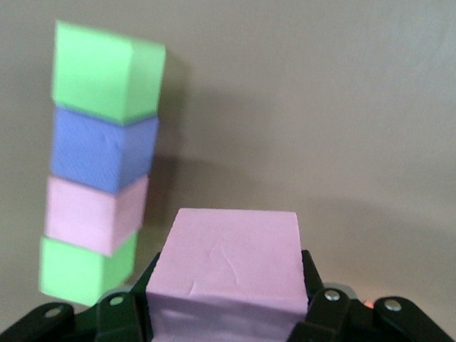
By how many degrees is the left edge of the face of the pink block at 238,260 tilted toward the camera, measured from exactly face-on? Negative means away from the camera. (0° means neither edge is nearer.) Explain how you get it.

Normal (right, down, forward): (-0.01, -0.90, -0.43)
Result: 0

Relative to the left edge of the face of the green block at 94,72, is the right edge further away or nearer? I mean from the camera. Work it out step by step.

Normal (right, down, forward): (-0.16, 0.41, -0.90)
Result: nearer

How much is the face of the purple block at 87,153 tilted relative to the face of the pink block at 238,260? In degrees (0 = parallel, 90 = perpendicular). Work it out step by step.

Normal (right, down, forward): (-0.18, 0.35, -0.92)
Other normal: (-0.01, -0.90, -0.43)
Result: 86 degrees

